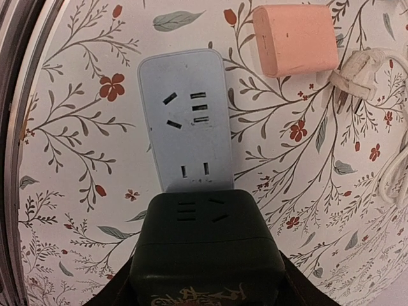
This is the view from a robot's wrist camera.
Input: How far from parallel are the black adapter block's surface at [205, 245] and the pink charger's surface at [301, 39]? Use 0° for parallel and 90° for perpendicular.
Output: 88 degrees
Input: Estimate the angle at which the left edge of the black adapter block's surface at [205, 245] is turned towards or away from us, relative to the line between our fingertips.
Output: 2 degrees away from us
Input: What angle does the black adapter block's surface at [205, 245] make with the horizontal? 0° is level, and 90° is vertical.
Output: 89 degrees
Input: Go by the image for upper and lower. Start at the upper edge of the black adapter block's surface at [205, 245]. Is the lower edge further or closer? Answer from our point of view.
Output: closer
